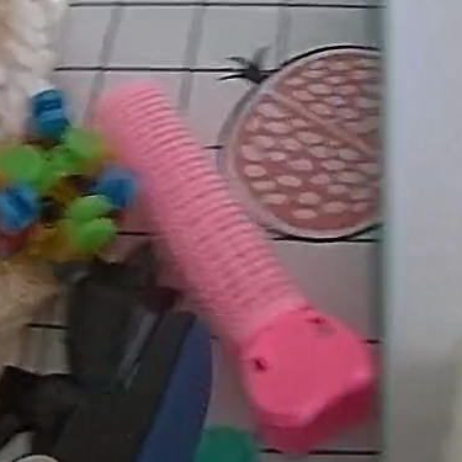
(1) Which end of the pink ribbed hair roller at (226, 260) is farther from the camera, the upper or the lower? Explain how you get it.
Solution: Ends: lower (342, 432); upper (118, 84)
Axis, upper to lower (right, down, forward): [0.48, 0.74, -0.48]
Result: Upper.
